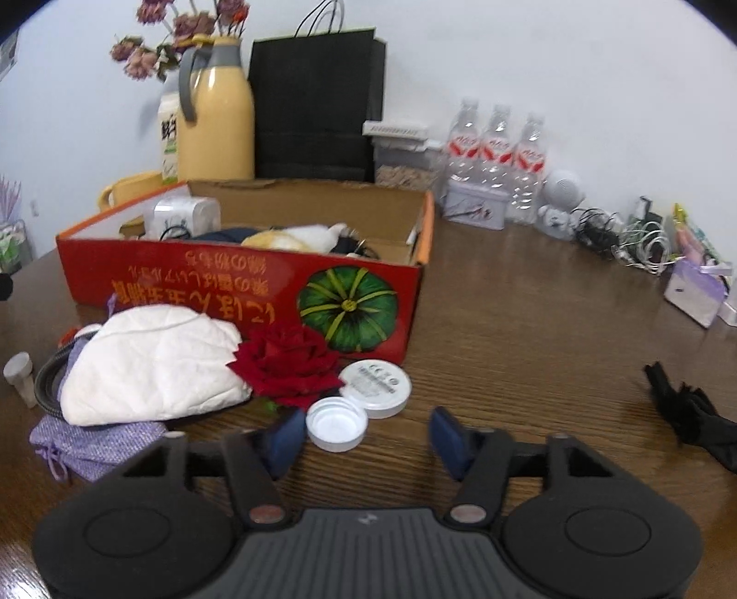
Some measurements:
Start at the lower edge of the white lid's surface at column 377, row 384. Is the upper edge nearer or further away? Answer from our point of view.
Further away.
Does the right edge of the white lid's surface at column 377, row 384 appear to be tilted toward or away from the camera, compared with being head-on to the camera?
Away.
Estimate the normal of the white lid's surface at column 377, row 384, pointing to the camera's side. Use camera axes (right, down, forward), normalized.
x=0.14, y=-0.85, z=-0.51
